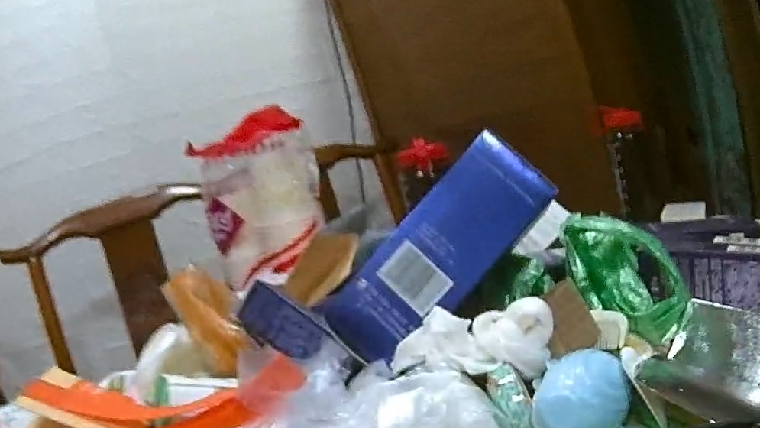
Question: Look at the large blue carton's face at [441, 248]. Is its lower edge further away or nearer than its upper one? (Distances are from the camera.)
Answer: nearer

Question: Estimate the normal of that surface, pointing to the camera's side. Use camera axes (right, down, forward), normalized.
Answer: [-0.17, -0.25, -0.95]

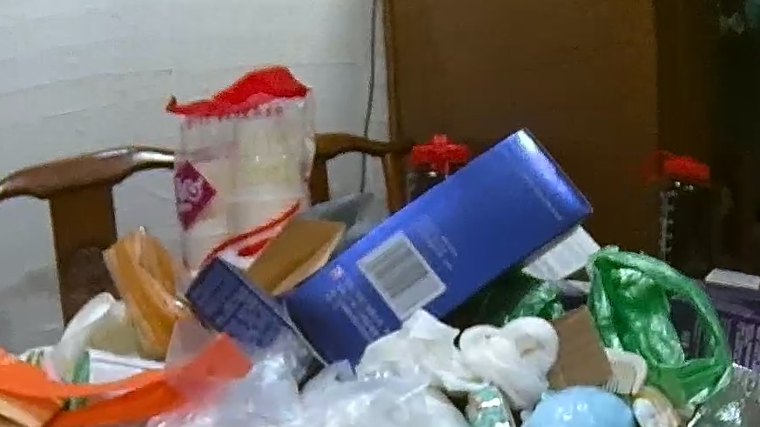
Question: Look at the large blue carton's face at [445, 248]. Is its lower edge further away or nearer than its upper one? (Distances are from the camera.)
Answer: nearer

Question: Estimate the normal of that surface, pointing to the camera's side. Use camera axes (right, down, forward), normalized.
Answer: [-0.11, -0.30, -0.95]

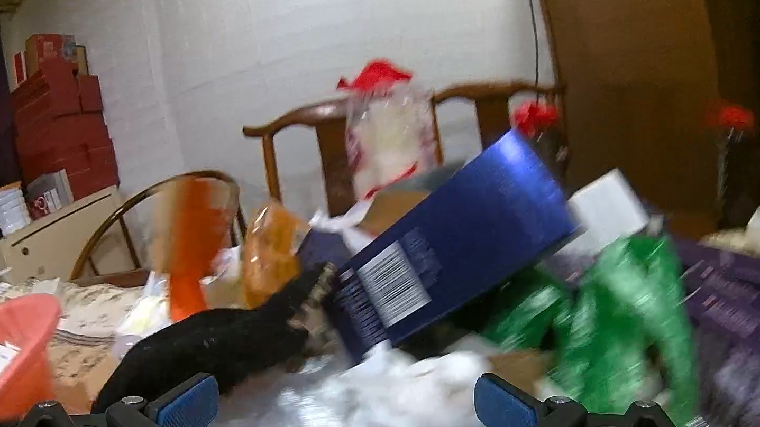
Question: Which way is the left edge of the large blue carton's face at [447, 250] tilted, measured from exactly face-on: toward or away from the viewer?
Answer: away from the viewer

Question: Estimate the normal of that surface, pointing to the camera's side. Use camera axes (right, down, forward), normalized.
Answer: [-0.58, -0.08, -0.81]

